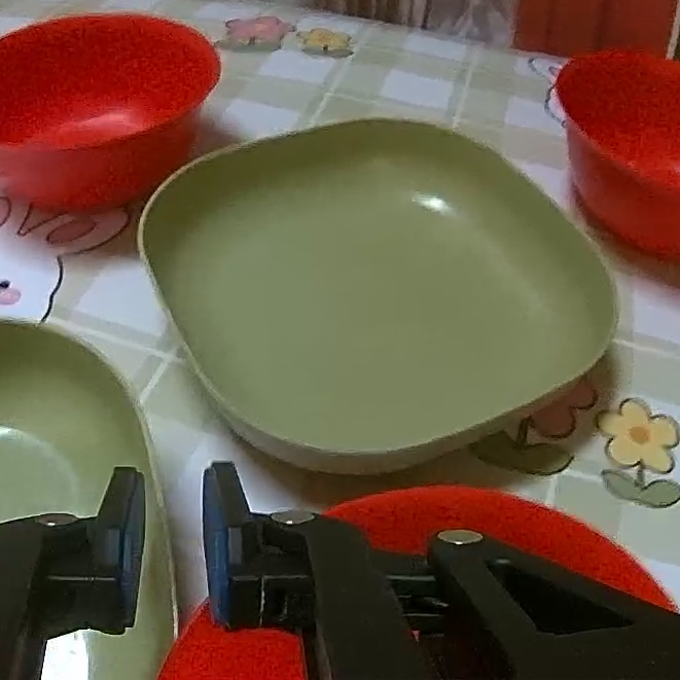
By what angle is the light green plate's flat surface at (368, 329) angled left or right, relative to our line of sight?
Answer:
6 degrees right.
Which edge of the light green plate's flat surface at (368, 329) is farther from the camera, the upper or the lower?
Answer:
The upper edge.
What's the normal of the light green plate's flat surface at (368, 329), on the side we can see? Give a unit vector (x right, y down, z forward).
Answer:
x=0.05, y=-0.63, z=-0.77
